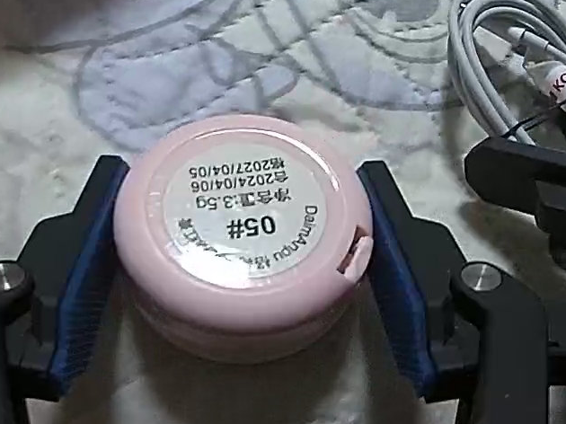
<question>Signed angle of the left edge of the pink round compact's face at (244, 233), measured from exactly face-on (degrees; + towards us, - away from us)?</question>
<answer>5</answer>
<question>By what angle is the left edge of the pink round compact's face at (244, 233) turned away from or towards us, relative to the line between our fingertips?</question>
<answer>towards us by 3°</answer>
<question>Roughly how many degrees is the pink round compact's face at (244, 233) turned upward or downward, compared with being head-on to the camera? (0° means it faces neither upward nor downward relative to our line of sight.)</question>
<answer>upward by 25°</answer>
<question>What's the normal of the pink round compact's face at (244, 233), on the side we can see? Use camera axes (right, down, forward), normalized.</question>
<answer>x=0.13, y=-0.45, z=-0.88</answer>
